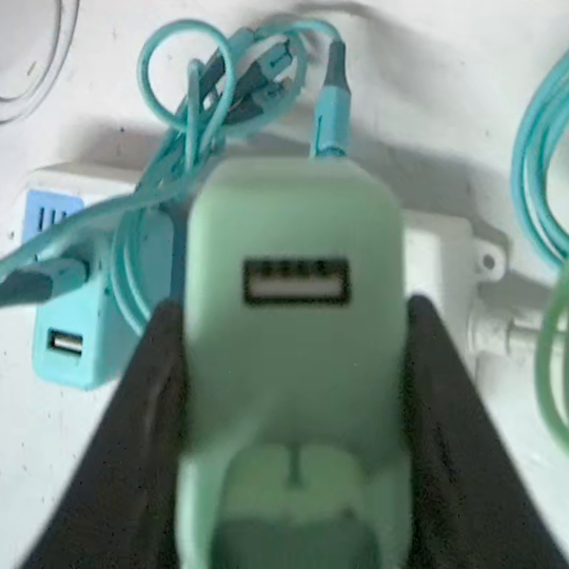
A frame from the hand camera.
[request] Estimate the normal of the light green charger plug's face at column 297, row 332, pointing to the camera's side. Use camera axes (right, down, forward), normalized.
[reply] x=-0.01, y=0.13, z=-0.99
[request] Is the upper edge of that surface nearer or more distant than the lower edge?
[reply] nearer
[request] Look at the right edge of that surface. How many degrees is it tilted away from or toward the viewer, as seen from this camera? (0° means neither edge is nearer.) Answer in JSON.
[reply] {"direction": "none", "degrees": 0}
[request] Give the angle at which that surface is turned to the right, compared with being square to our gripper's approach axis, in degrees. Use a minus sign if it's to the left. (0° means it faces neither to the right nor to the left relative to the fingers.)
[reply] -1
